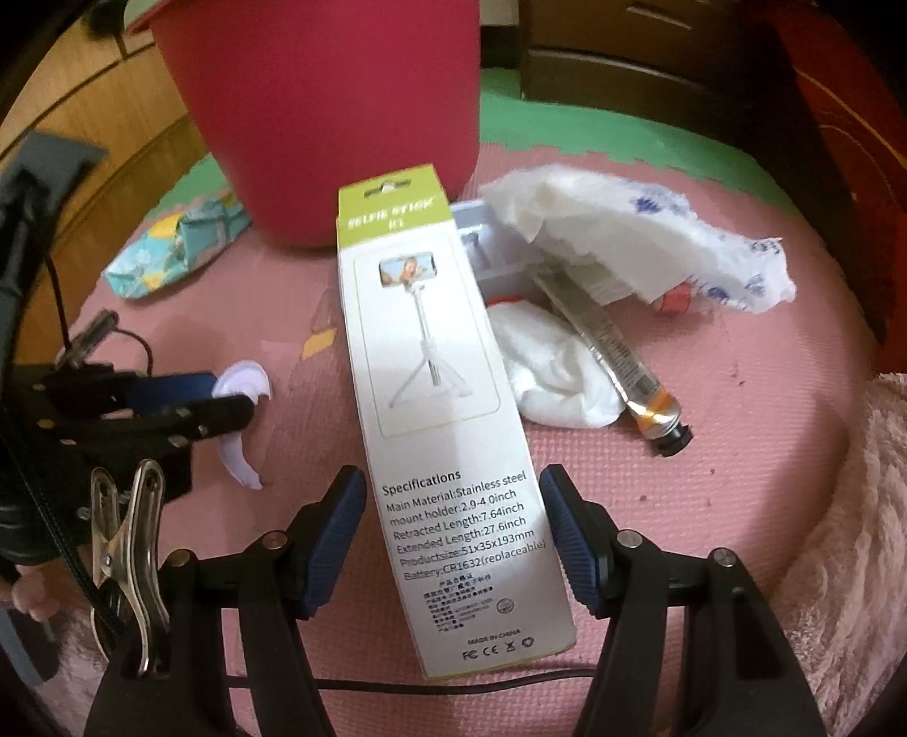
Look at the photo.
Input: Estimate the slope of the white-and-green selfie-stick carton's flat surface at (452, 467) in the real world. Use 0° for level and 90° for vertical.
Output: 11°
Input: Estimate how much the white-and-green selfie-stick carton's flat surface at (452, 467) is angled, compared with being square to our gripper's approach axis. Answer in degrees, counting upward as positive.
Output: 33
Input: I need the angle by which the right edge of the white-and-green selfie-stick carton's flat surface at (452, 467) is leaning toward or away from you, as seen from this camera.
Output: 2° toward
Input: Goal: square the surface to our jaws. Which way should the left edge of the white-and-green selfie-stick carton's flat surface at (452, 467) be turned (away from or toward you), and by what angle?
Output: turn it 2° toward me
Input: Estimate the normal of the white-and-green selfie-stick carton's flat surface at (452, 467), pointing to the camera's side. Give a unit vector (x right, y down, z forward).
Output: [-0.03, -0.35, -0.94]
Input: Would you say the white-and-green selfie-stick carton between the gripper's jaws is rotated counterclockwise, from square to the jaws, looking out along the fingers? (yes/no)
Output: yes
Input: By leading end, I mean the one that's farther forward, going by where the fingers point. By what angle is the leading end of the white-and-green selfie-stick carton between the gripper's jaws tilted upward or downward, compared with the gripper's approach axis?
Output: 56° up
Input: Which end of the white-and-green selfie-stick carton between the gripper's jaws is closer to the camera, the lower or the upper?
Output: lower
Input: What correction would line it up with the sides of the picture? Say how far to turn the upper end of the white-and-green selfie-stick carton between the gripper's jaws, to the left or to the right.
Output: turn it 15° right
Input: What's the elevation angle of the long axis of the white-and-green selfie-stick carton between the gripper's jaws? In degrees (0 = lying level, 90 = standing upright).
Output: 10°
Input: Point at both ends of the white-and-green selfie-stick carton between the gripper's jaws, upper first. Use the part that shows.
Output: (377, 175) and (509, 669)
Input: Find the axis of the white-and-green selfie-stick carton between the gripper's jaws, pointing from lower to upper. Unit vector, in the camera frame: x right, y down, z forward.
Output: [-0.26, -0.90, 0.34]
